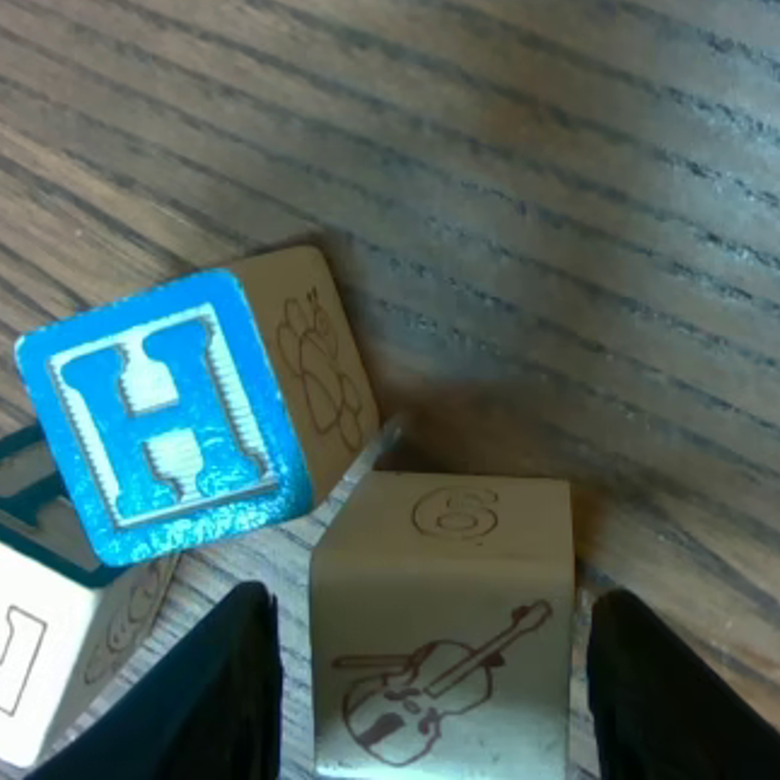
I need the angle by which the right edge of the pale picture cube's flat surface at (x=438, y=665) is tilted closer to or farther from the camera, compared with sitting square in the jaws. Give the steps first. Normal (right, down, forward): x=-0.13, y=0.18, z=-0.97
Line between the fingertips: x=1.00, y=0.01, z=-0.09
Result: Closer to the camera by 3°
